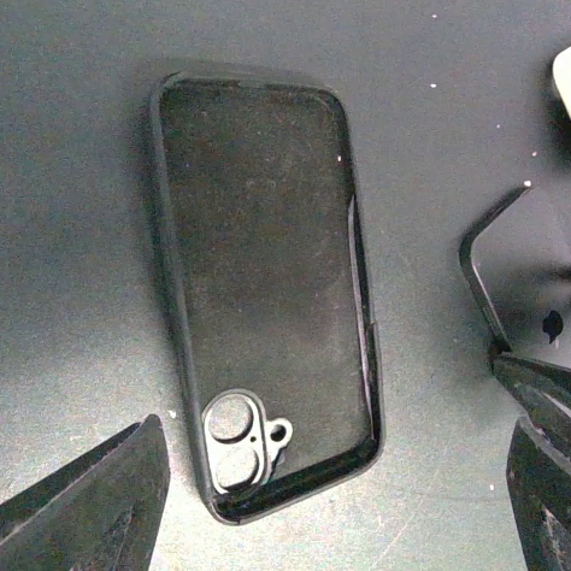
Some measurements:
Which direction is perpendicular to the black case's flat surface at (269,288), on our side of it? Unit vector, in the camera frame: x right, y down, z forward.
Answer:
[0.44, 0.02, -0.90]
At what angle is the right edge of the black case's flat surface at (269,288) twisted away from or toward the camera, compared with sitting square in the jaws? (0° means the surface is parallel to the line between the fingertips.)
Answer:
33 degrees away
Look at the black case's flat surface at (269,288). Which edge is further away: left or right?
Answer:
right
